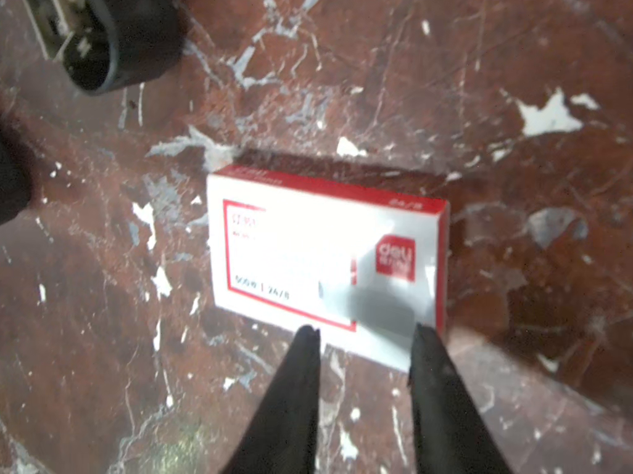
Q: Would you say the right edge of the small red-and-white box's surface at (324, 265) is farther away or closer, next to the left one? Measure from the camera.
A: closer
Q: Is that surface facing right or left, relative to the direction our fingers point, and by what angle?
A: left by 28 degrees
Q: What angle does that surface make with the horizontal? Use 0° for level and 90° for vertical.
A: 1 degree
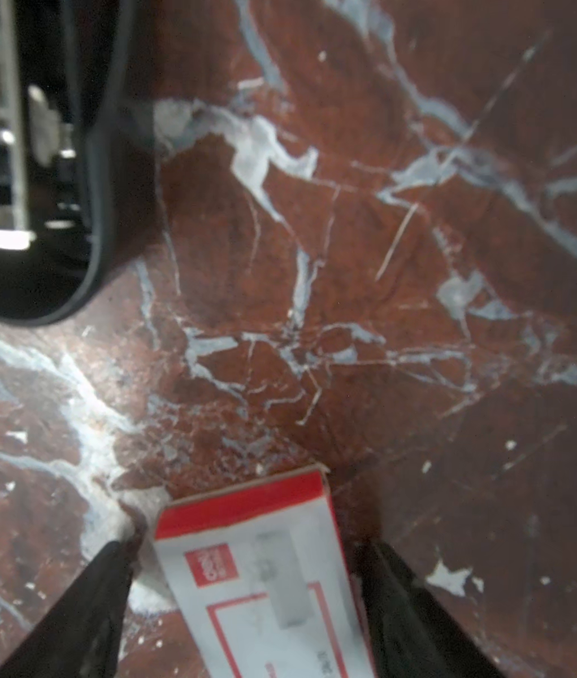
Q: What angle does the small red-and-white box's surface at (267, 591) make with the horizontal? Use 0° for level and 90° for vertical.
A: 3 degrees
